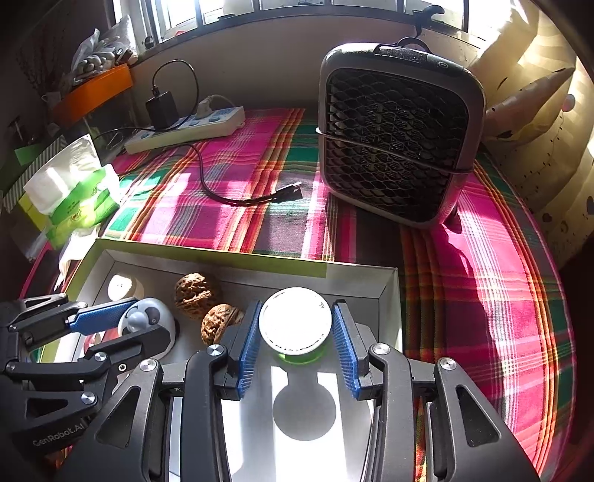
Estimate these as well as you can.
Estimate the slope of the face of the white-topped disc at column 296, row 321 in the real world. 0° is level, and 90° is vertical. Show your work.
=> Normal (right, down, forward): (-0.07, -0.61, -0.79)
Up: (-0.06, -0.64, -0.77)
Result: 2°
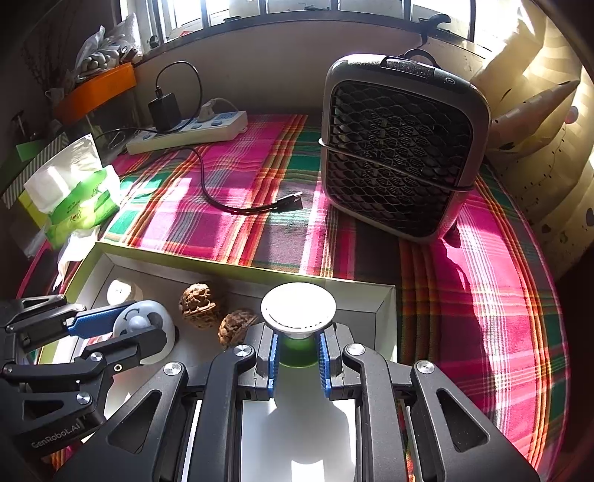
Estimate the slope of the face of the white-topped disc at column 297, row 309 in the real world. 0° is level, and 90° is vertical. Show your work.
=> Normal (right, down, forward): (-0.02, -0.87, -0.49)
Up: (-0.04, -0.65, -0.76)
Result: 20°
